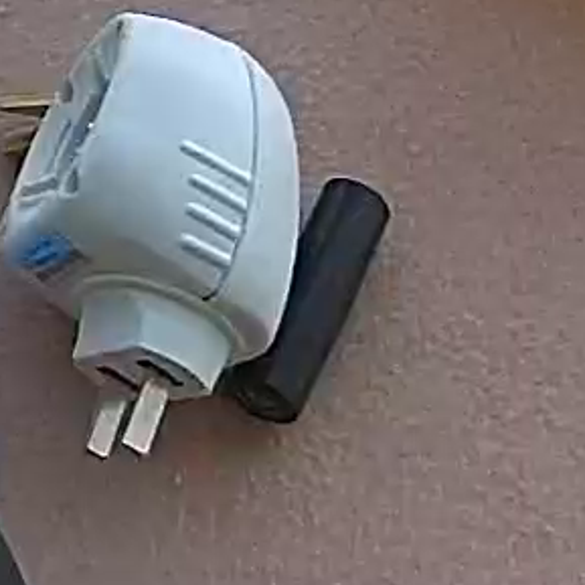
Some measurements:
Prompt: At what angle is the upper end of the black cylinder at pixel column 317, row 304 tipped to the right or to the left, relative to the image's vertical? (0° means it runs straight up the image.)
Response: to the right by 21 degrees

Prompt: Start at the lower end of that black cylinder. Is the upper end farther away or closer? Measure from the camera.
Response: farther away

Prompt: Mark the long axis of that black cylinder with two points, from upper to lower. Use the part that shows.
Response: column 361, row 182 and column 270, row 425

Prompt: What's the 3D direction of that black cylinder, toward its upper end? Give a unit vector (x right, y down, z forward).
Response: [0.33, -0.83, 0.44]

